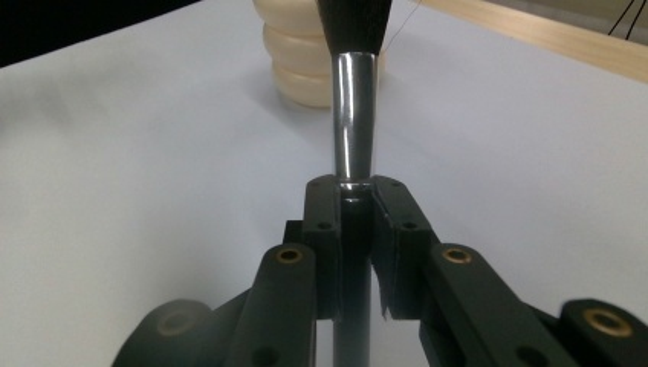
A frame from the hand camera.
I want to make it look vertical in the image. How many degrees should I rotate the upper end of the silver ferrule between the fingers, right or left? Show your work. Ends: upper (355, 52); lower (355, 182)
Result: 0°
